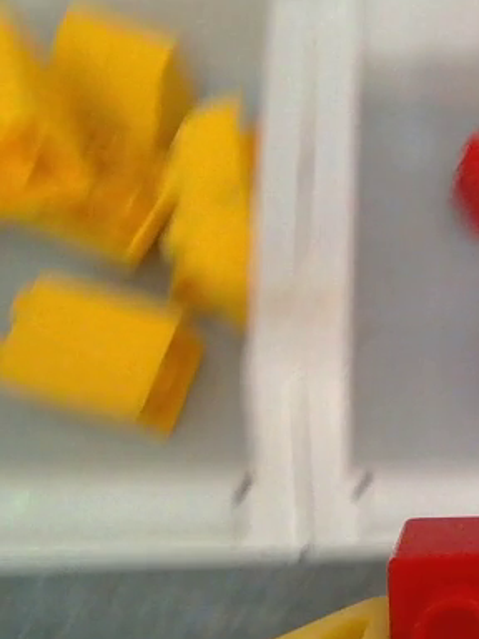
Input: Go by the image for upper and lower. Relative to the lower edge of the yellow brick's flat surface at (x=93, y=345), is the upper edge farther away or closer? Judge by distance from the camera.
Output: farther away
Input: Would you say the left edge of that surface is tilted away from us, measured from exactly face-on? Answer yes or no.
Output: yes
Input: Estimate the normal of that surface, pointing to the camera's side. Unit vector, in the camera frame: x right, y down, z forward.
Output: [-0.18, -0.29, -0.94]
